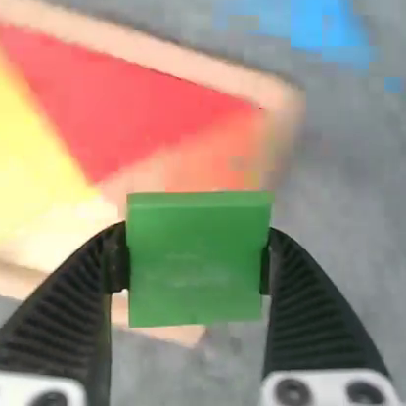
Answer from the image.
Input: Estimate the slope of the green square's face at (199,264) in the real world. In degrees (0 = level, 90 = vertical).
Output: 6 deg.
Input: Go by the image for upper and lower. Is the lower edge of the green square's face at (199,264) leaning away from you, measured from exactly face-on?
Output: Yes.
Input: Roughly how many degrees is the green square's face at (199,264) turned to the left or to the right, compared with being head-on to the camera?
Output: 5 deg right.
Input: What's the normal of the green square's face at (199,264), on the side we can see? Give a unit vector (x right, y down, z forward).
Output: x=0.08, y=0.36, z=-0.93
